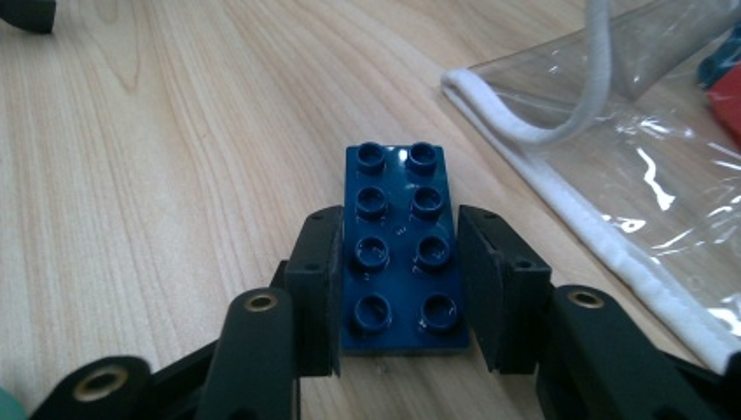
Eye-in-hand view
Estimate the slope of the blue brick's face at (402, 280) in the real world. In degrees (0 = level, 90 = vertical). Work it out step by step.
Normal (right, down, forward): (0.02, -0.51, -0.86)
Up: (0.02, -0.51, -0.86)
Result: 0 degrees

